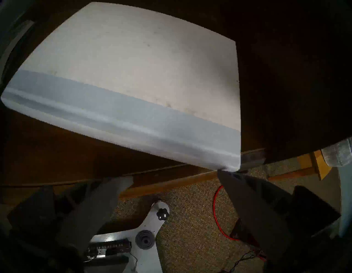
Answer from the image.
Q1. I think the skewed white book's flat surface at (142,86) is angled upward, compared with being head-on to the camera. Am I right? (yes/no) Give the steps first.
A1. Normal (right, down, forward): [0.23, -0.33, -0.92]
Result: Yes

